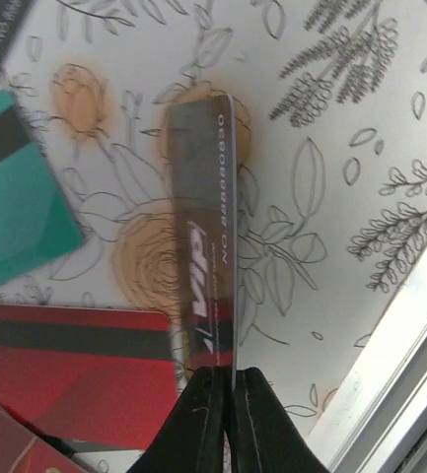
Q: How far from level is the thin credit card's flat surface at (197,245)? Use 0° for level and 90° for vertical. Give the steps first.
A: Normal (right, down, forward): [-0.42, 0.24, -0.87]
Up: [-0.29, 0.25, -0.92]
Result: 8 deg.
